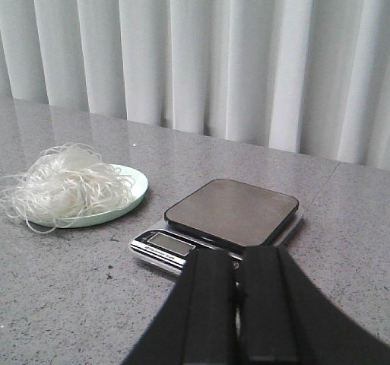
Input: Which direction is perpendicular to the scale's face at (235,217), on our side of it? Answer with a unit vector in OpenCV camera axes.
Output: [0.00, -0.90, -0.43]
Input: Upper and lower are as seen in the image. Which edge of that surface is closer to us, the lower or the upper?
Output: the lower edge
